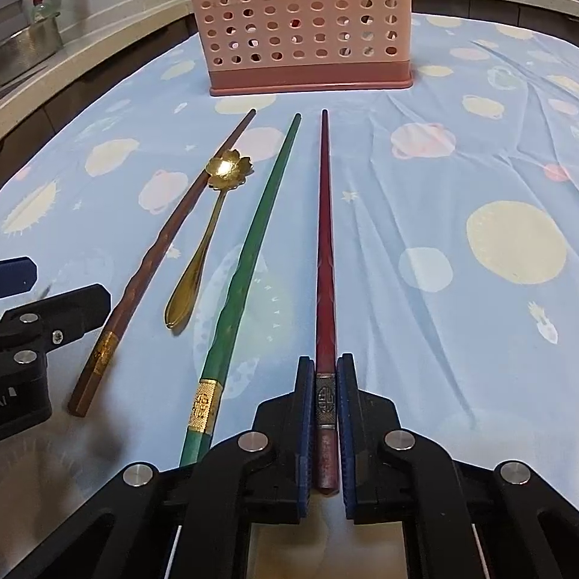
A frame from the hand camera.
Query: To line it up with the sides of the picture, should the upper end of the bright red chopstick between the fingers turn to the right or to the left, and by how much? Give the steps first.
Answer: Ends: upper (324, 110); lower (327, 493)
Result: 0°
